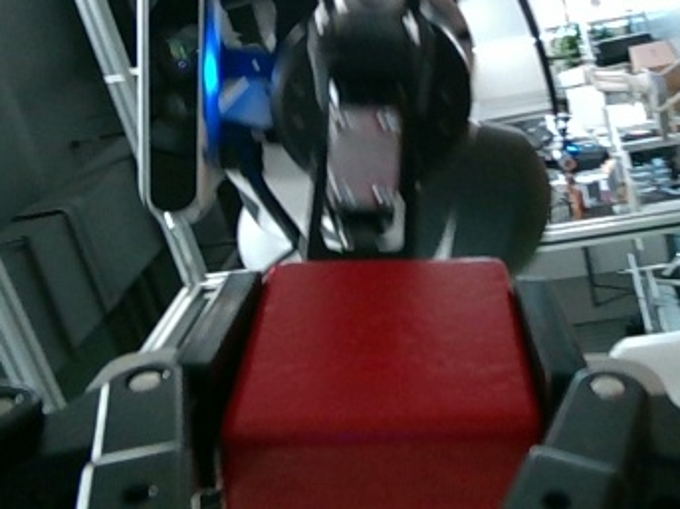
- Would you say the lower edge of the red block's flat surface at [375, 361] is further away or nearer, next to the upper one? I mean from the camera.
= Nearer.
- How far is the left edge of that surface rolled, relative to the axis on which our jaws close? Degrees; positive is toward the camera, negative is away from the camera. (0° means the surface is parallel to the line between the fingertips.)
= 0
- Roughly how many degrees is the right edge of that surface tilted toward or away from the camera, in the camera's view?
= 4° toward.
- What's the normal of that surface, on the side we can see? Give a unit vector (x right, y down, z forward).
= (-0.07, -0.82, -0.57)
